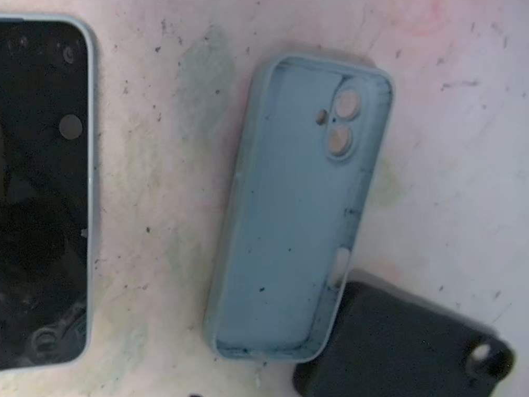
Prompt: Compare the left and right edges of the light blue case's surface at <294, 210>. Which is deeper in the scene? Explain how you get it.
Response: Normal (right, down, forward): x=0.67, y=0.14, z=-0.73
Result: the right edge

